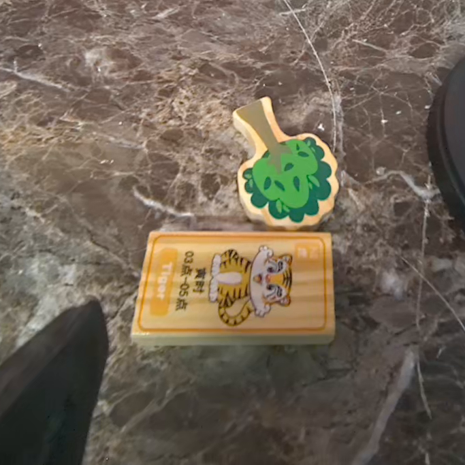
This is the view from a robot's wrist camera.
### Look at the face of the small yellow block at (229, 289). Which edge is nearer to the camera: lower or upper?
the lower edge

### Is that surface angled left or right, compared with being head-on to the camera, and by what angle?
4 degrees left

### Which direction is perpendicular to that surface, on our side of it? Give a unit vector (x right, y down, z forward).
x=-0.06, y=-0.32, z=-0.95

